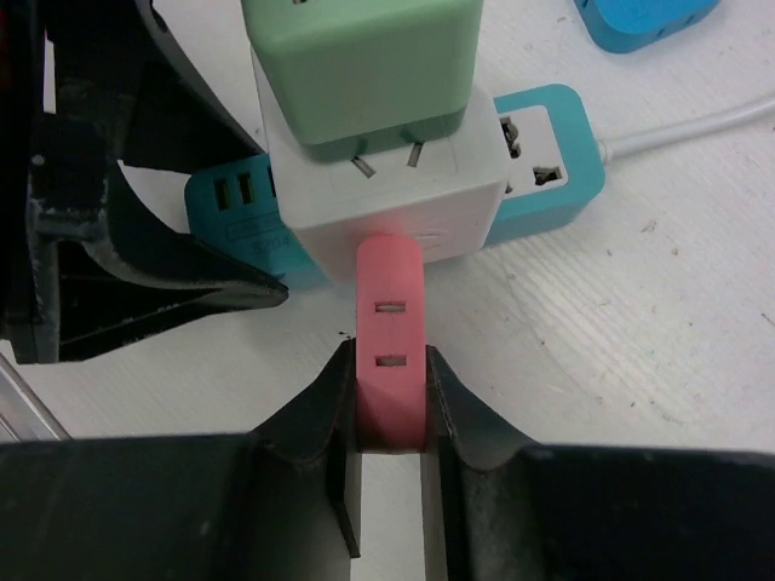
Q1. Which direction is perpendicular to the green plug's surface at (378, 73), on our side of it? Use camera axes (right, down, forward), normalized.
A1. x=0.20, y=0.93, z=-0.30

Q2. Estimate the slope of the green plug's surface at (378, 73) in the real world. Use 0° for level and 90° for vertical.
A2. 77°

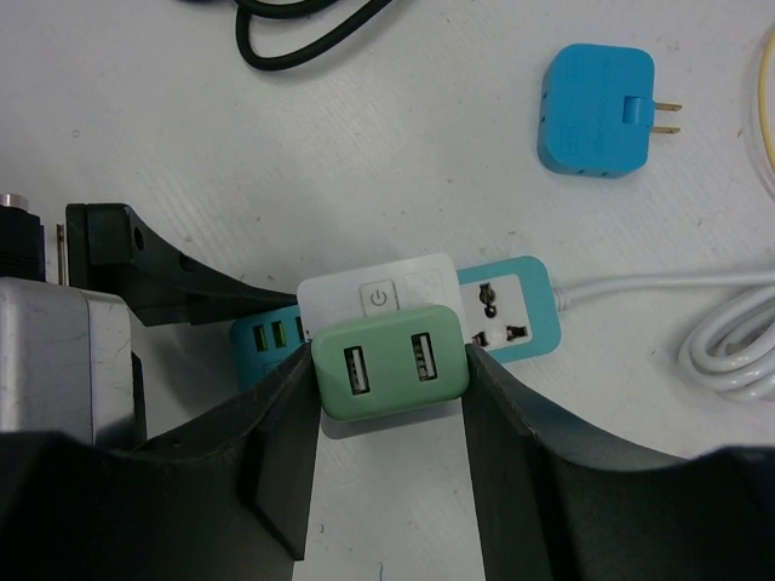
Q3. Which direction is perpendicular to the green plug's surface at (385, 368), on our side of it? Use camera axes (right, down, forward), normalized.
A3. x=0.02, y=-0.06, z=-1.00

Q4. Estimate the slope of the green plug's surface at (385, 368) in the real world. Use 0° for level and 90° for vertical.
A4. 4°

